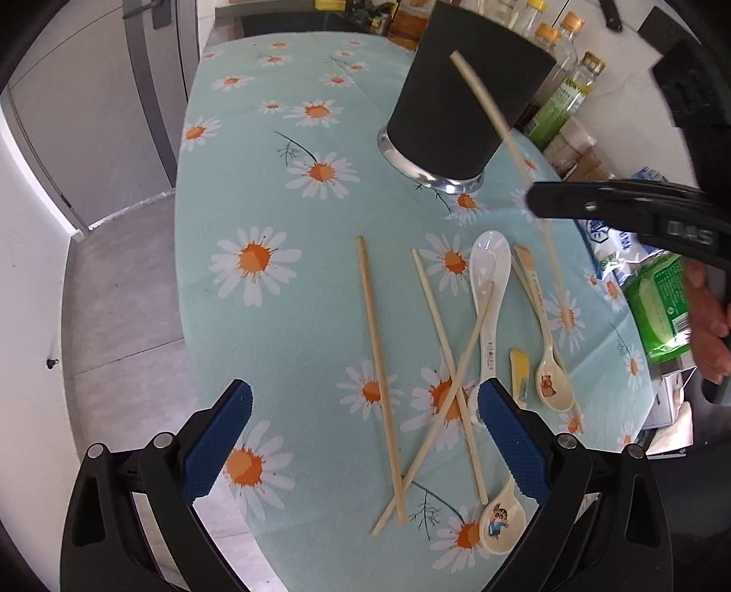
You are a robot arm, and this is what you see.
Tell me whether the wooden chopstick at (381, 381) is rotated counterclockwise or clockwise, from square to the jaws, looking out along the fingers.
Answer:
Counterclockwise.
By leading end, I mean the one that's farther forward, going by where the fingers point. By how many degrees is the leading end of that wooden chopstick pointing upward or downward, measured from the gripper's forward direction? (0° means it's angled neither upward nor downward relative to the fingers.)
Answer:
56 deg upward.
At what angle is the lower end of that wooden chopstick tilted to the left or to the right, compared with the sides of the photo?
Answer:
9 deg to the right.
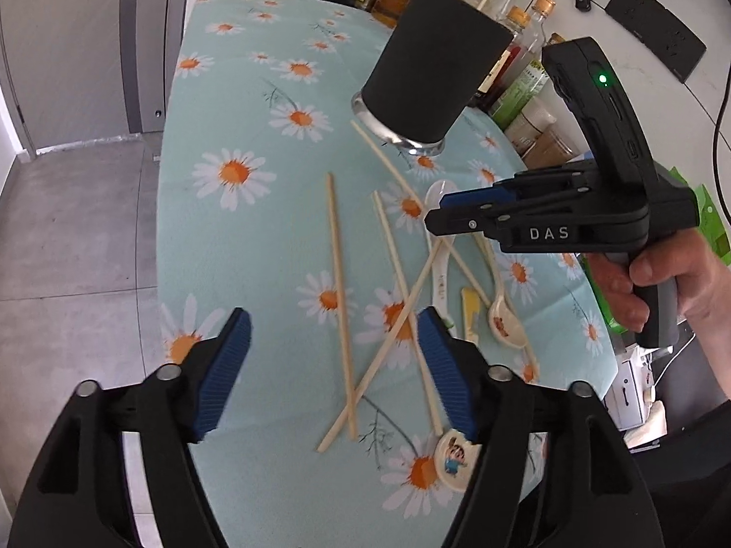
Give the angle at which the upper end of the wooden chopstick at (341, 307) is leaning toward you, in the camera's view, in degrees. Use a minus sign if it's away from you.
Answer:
-22
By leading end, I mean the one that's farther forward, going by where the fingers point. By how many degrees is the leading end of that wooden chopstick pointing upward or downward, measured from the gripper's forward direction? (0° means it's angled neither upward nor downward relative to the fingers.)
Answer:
43 deg upward.
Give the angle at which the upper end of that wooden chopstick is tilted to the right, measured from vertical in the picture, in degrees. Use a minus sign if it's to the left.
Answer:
-5
